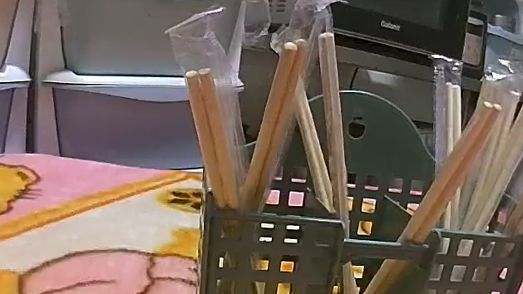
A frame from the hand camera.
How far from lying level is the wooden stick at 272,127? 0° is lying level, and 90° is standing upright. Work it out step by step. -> Ends: upper 294,42; lower 250,211
Axis, lower to upper (right, down, forward): (0.22, -0.85, -0.48)
Up: (0.13, -0.97, -0.19)
Result: 71 deg
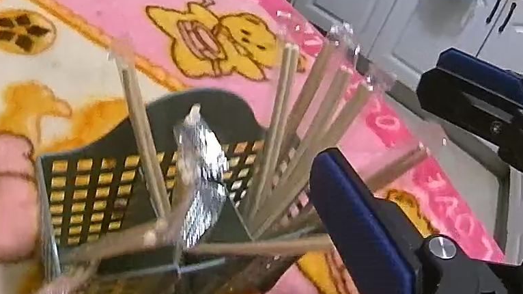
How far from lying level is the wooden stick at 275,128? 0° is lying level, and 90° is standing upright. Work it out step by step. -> Ends: lower 254,212; upper 292,42
Axis, upper to lower (right, down, forward): (-0.20, 0.91, 0.37)
Up: (0.39, -0.64, -0.66)
Result: 65 deg
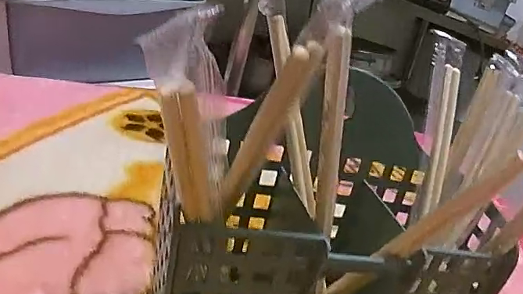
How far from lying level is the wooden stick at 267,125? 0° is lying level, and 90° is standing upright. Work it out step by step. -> Ends: upper 315,42; lower 220,210
Axis, lower to upper (right, down, forward): (0.38, -0.68, -0.63)
Up: (0.24, -0.89, -0.38)
Result: 70 deg
